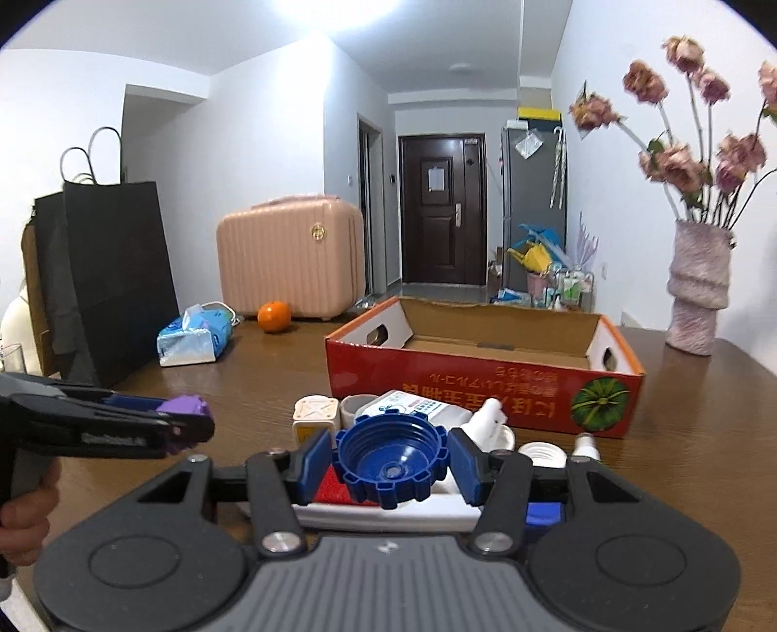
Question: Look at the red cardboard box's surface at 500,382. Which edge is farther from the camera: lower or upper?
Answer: the lower edge

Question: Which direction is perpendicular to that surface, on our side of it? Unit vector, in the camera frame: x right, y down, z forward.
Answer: [-0.37, 0.29, -0.88]

